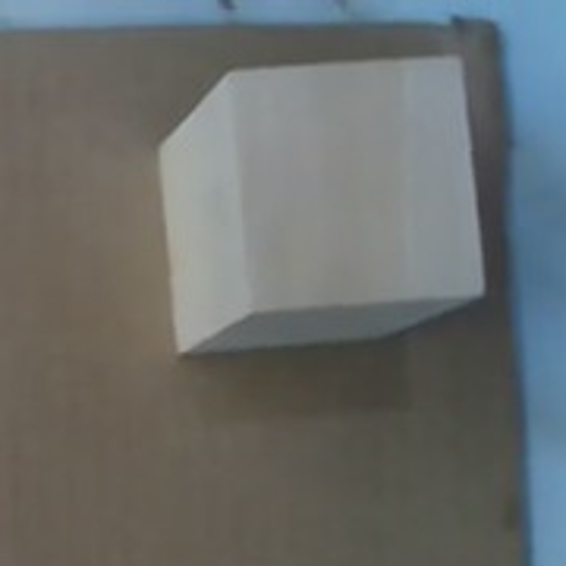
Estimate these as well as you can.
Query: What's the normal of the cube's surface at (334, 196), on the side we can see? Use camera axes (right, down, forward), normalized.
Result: (0.35, -0.20, -0.91)
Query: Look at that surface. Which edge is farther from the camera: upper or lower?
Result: Upper
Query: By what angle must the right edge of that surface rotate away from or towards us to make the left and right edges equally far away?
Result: Turn it 23° towards us
